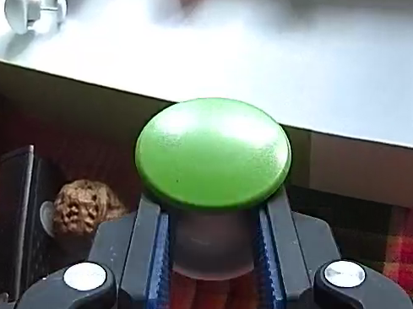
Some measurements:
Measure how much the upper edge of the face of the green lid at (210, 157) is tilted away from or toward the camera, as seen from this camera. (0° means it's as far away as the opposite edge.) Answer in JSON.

{"direction": "away", "degrees": 40}

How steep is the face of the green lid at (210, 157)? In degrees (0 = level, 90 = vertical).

8 degrees

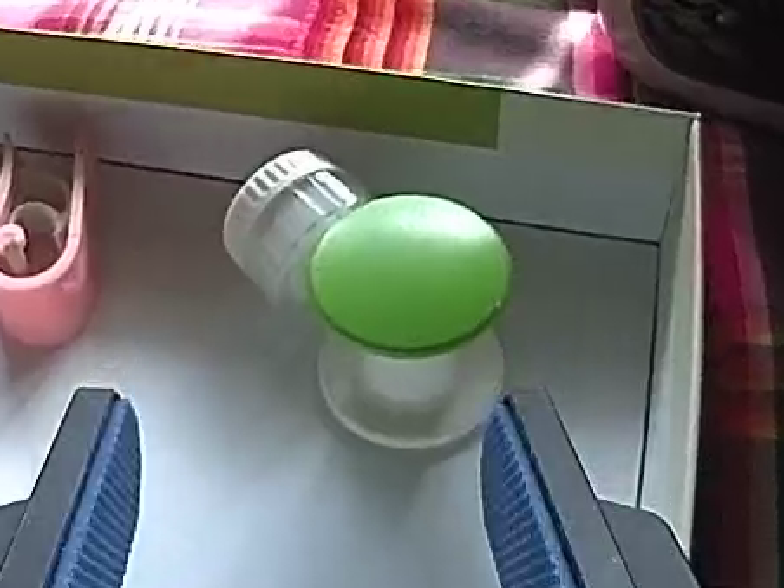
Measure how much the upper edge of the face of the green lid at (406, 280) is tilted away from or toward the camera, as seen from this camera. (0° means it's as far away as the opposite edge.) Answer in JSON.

{"direction": "away", "degrees": 36}

